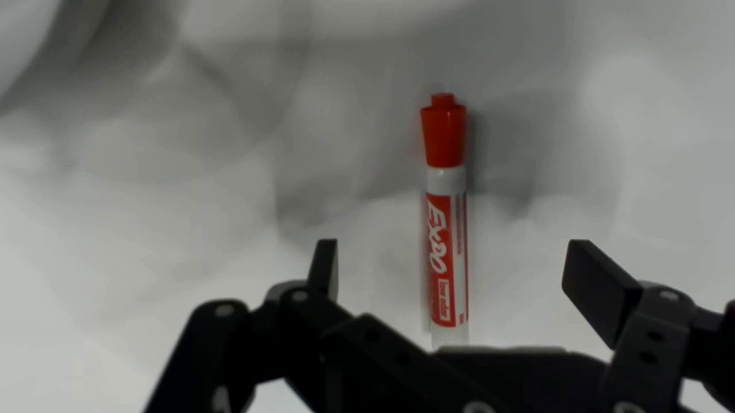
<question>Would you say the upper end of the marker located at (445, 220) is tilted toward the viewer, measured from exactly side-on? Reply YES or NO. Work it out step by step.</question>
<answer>Ends: upper (442, 93); lower (448, 348)
Axis, lower to upper (right, down, forward): x=-0.08, y=-0.94, z=-0.32
Result: YES</answer>
